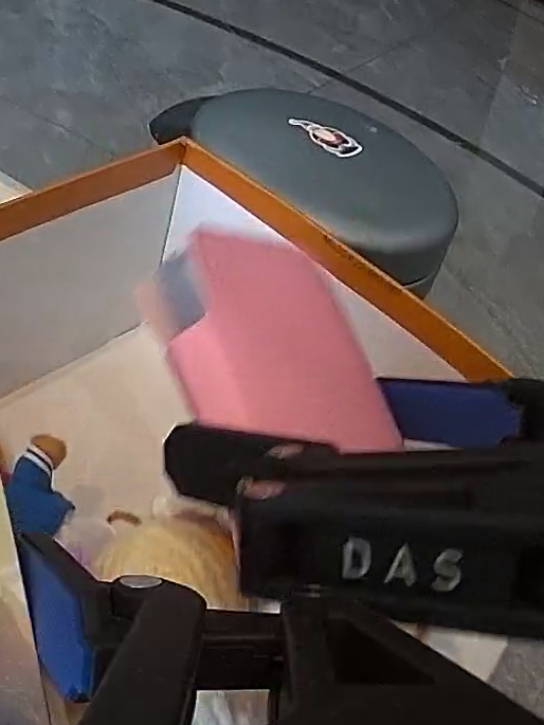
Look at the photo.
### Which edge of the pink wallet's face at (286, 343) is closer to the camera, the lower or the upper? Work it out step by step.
Normal (right, down, forward): (0.54, -0.55, -0.64)
Result: lower

